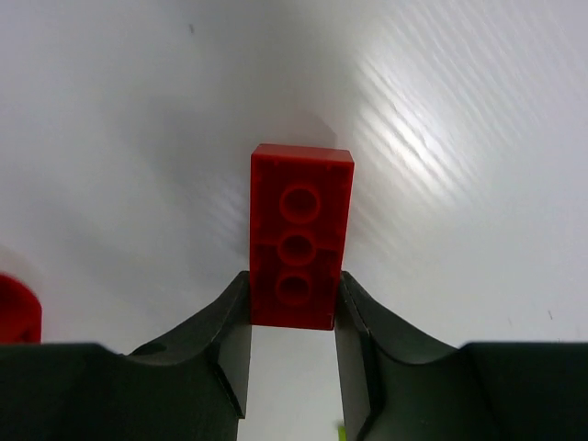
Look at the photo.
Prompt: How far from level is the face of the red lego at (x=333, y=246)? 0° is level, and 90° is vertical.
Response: 5°.

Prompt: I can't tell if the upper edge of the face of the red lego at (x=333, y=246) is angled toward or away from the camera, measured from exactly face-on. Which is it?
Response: Toward.

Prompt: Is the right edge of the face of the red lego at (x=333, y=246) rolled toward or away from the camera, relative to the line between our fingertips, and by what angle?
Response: Toward by 2°.

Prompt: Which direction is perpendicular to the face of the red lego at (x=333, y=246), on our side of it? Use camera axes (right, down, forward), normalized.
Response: [-0.04, 0.35, -0.93]

